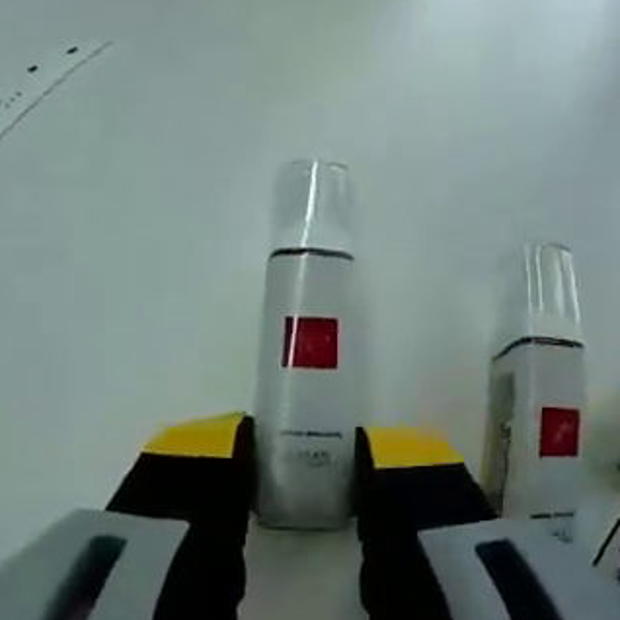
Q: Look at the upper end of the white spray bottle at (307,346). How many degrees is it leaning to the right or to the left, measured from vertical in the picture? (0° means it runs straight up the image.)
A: 1 deg to the right
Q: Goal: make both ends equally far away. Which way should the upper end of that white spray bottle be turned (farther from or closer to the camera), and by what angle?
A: turn it 21 deg closer to the camera
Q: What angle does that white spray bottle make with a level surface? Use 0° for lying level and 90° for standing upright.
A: 1 deg
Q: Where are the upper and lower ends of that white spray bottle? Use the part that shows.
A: (309,160) and (303,529)
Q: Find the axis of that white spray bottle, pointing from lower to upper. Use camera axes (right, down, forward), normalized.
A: x=0.01, y=-0.92, z=0.38
